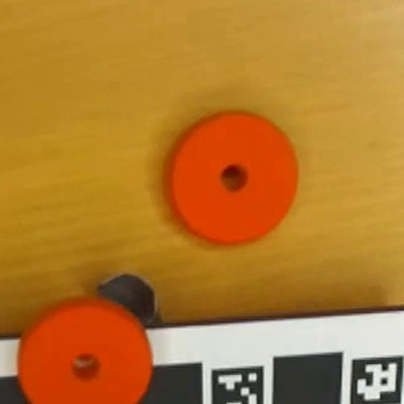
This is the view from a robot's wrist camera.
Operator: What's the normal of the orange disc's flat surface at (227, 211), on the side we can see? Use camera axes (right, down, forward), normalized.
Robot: (0.20, 0.08, -0.98)
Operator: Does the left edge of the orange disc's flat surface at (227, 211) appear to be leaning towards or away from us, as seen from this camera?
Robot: Towards
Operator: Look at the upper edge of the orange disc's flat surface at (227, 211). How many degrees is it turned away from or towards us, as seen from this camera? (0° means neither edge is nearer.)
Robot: 5° towards
